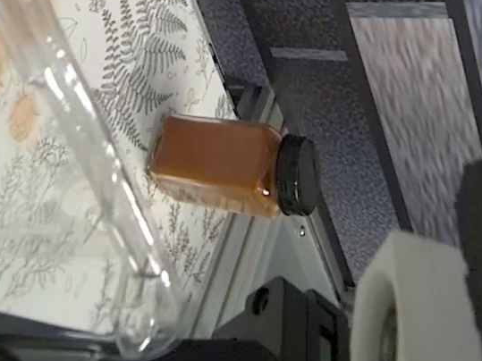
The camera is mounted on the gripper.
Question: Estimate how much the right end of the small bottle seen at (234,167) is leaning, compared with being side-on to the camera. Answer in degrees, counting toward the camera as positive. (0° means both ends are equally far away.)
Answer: 26

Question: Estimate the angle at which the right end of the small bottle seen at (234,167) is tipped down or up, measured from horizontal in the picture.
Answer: 7° down

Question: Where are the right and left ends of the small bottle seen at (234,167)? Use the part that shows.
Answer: (320,178) and (150,157)

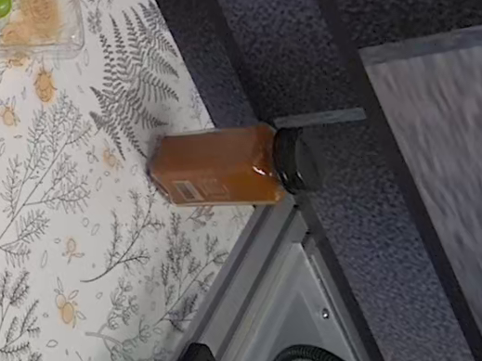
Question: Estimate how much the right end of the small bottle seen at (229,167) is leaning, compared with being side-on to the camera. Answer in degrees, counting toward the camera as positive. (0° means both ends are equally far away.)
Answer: 28

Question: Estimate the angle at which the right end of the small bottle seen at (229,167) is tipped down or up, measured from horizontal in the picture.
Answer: 5° up

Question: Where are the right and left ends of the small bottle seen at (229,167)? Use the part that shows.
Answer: (317,160) and (150,174)

